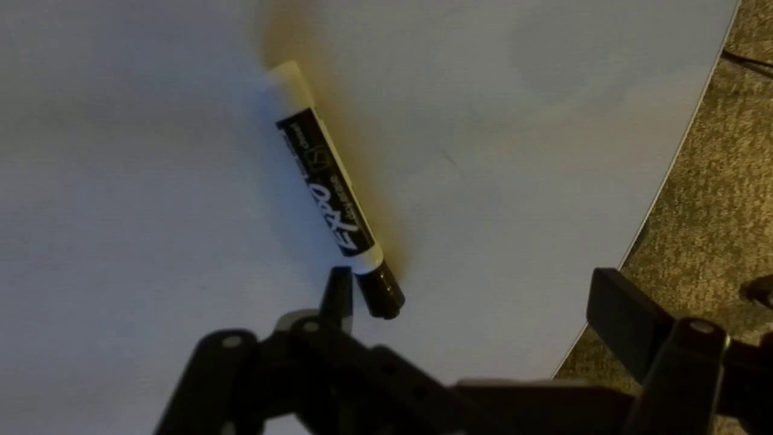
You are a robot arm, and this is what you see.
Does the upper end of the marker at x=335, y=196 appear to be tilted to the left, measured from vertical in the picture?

yes

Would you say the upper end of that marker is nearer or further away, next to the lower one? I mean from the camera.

nearer

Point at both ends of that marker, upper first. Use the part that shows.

x=272, y=68 and x=394, y=317

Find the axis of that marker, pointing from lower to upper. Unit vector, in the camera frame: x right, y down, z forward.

[-0.39, -0.86, -0.33]

